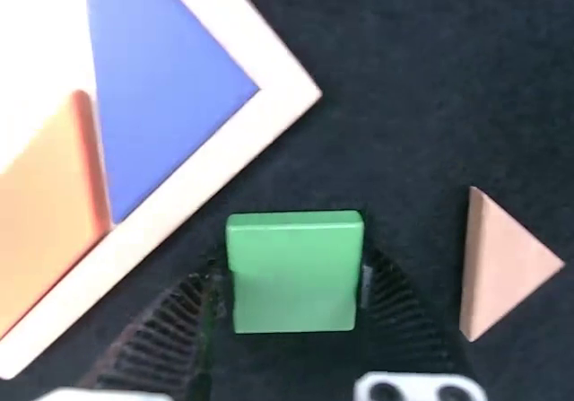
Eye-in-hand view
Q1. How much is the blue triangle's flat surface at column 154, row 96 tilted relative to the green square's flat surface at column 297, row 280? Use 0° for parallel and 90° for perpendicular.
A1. 7 degrees

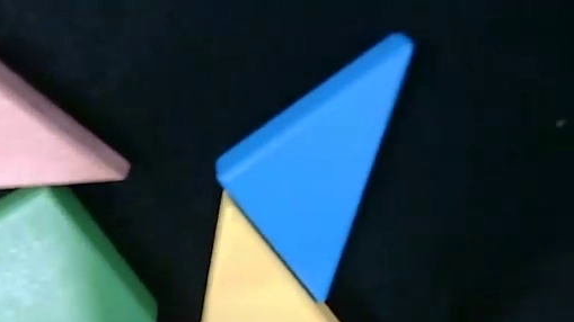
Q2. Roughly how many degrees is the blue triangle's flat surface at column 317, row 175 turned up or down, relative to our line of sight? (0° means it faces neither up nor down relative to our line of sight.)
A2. 27 degrees down

